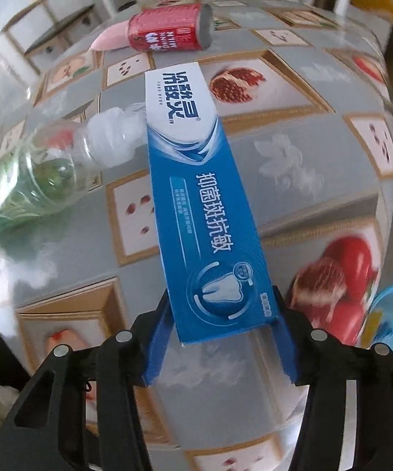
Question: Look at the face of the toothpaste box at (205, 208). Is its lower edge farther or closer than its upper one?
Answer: closer

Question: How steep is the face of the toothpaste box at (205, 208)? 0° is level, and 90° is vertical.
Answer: 8 degrees

